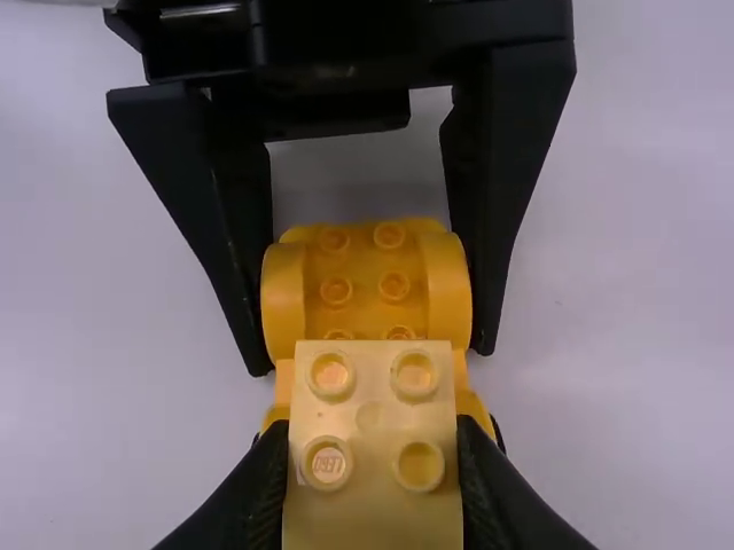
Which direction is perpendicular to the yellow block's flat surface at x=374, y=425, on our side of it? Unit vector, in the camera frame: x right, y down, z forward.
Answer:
[-0.02, -0.39, -0.92]
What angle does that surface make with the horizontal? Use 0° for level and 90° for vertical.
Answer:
1 deg
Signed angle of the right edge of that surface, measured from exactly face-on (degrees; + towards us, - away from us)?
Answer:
0
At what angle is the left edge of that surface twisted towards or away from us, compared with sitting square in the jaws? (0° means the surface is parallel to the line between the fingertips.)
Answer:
0 deg
